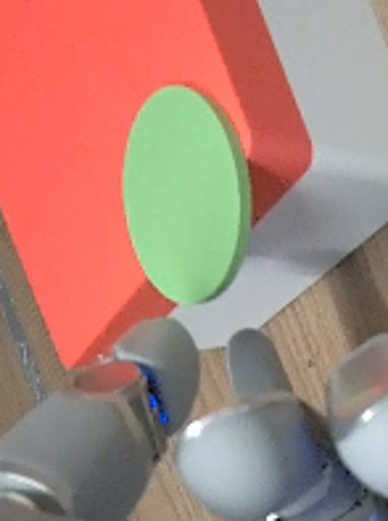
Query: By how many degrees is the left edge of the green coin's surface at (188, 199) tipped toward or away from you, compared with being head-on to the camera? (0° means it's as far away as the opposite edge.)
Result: away from me by 50°
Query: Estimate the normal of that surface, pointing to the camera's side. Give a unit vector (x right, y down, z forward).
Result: [-0.77, 0.01, -0.64]
